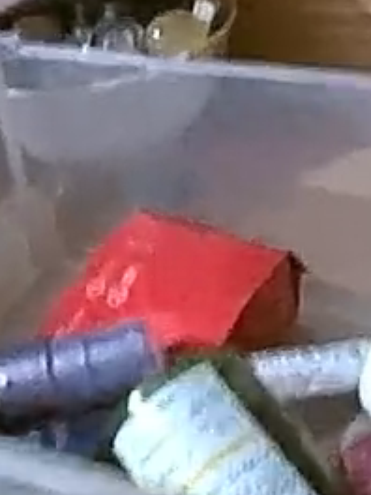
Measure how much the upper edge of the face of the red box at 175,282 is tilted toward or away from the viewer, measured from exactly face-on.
away by 42°
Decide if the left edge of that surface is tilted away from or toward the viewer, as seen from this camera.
away
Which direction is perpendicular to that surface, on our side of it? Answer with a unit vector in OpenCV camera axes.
x=-0.27, y=-0.67, z=-0.69
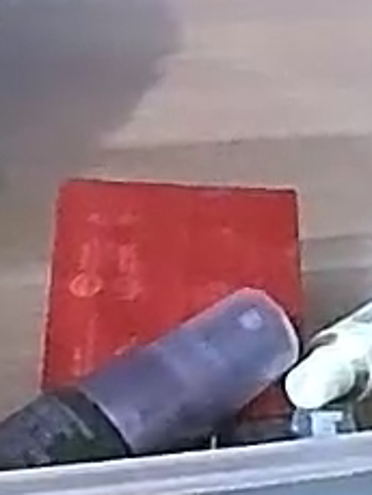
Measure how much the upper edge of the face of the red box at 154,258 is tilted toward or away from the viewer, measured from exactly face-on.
away by 41°
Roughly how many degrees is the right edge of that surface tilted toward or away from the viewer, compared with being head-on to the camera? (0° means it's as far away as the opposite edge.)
away by 3°
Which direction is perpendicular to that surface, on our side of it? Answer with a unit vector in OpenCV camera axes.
x=0.06, y=-0.66, z=-0.75
